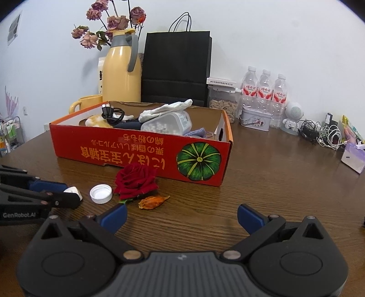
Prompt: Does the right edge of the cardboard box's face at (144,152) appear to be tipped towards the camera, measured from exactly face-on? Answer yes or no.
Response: yes

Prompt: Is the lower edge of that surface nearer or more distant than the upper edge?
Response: more distant

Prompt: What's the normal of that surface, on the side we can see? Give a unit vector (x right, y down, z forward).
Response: x=-0.18, y=0.44, z=-0.88

